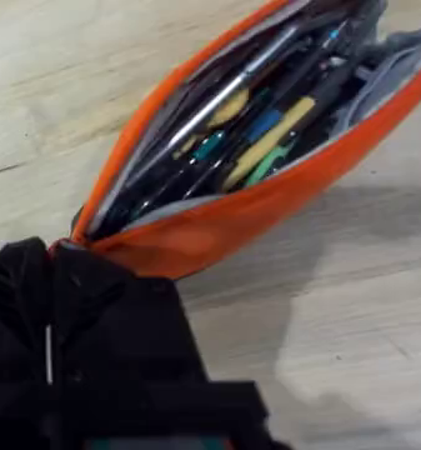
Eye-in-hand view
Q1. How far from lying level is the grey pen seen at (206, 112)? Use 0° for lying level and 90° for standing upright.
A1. 5 deg

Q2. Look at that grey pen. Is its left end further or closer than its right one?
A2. closer

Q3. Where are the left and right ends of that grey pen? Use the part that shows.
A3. (126, 186) and (302, 22)

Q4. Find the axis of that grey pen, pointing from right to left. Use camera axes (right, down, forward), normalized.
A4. [-0.71, 0.68, -0.15]

